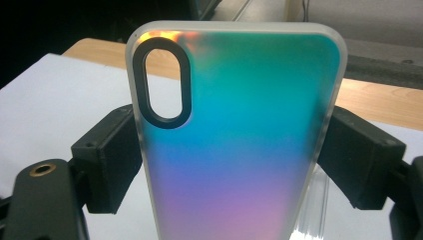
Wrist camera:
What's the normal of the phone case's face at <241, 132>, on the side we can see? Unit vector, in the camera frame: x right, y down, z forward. [0.00, 0.46, -0.89]
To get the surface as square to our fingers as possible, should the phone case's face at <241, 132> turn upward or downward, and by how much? turn it up by 9 degrees
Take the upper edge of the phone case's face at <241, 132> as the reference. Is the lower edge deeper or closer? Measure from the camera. deeper
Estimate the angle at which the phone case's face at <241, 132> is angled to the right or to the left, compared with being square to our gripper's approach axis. 0 degrees
